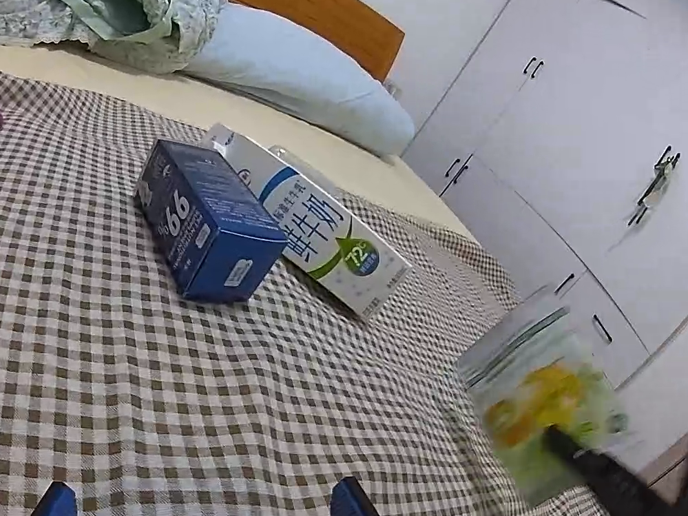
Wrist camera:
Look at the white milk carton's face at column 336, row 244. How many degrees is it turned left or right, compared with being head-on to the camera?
8° right
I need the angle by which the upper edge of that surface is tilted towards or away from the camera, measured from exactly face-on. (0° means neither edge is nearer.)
6° towards
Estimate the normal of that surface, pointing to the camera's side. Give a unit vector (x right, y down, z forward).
[0.15, 0.13, -0.98]
